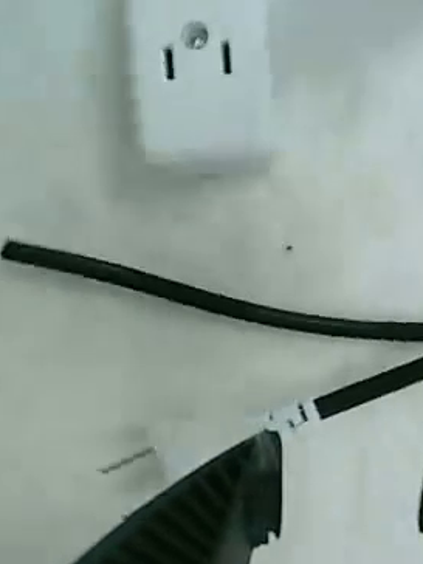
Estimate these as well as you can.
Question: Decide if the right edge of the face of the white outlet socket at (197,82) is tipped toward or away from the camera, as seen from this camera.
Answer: toward the camera

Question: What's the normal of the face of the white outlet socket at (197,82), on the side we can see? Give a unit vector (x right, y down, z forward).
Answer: x=-0.19, y=-0.03, z=-0.98

